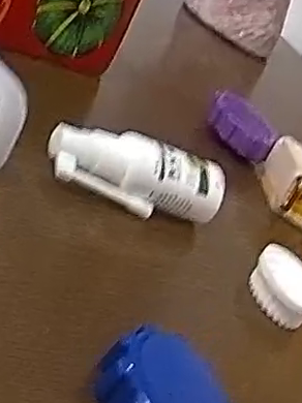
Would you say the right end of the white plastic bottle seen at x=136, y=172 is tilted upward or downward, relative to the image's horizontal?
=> down
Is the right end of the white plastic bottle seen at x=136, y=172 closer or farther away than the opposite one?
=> farther away
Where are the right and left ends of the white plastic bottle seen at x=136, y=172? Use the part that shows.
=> x=223, y=200 and x=47, y=147
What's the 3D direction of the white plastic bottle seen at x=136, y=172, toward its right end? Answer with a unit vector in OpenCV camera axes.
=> [0.85, 0.22, 0.48]
